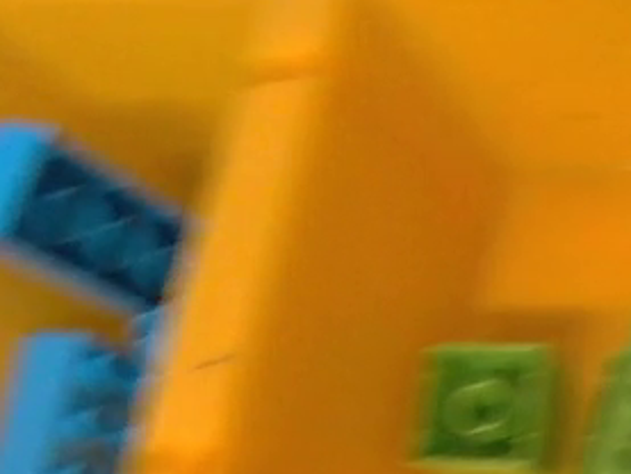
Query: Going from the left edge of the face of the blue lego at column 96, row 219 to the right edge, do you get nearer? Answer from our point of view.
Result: no
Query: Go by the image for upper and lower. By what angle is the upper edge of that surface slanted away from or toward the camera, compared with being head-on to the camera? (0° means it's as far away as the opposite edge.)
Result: toward the camera by 5°
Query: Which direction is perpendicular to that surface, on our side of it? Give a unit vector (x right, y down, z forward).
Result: x=0.67, y=0.09, z=-0.73
